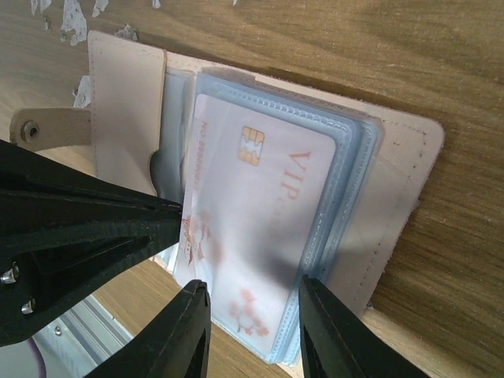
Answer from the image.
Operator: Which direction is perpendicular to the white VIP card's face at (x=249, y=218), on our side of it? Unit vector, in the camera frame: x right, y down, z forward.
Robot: x=-0.59, y=0.20, z=-0.78
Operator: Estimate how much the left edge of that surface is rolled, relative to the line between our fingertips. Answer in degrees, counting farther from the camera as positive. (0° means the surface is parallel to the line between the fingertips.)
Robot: 35
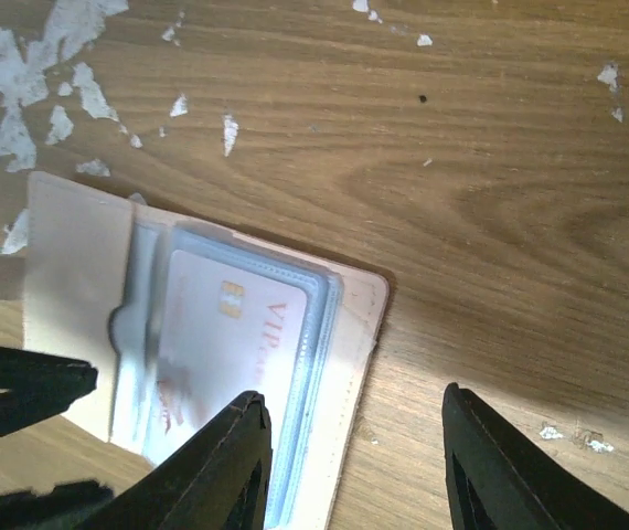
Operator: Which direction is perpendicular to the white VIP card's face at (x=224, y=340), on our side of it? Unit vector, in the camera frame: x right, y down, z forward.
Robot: x=-0.52, y=0.07, z=-0.85
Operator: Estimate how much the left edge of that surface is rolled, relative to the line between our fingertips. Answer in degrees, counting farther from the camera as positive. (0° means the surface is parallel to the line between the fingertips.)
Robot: 26
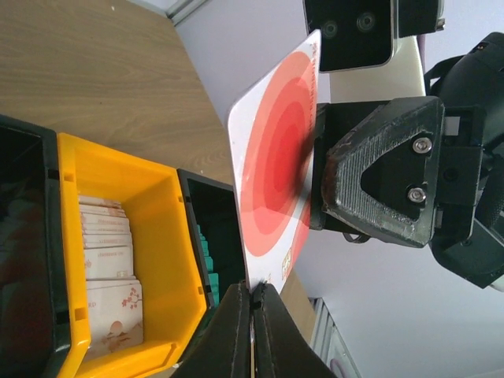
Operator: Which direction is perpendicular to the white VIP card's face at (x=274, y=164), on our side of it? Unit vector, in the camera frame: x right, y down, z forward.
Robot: x=0.89, y=0.22, z=-0.40
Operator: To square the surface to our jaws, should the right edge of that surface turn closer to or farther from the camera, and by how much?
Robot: turn it 63° closer to the camera
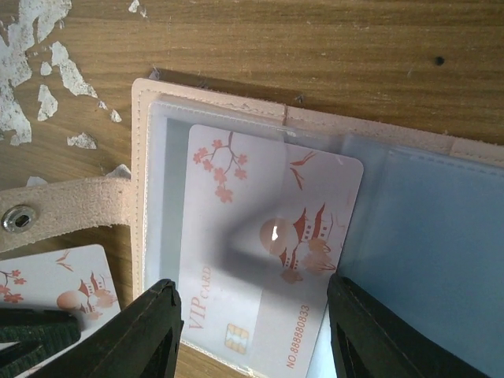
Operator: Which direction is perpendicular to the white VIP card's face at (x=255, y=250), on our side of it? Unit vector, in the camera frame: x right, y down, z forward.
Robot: x=-0.40, y=0.22, z=-0.89
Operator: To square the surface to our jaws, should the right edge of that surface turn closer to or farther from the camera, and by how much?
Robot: turn it 23° farther from the camera
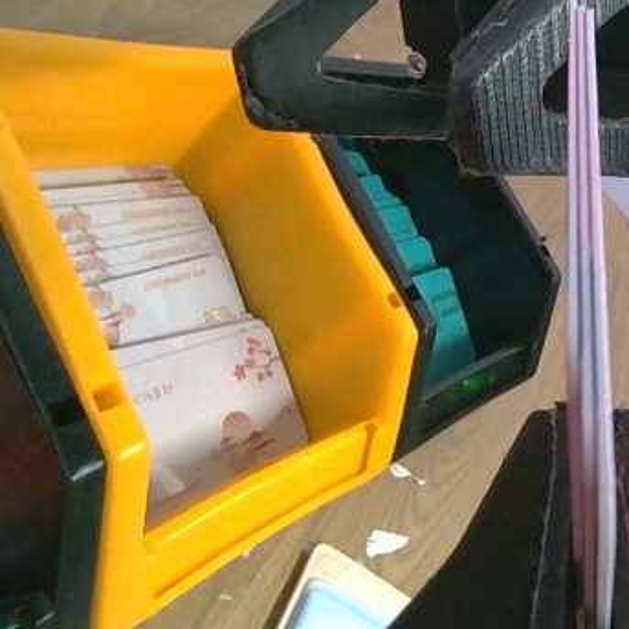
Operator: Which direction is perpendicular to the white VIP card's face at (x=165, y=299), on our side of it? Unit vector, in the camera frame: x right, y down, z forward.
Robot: x=0.57, y=-0.38, z=-0.73
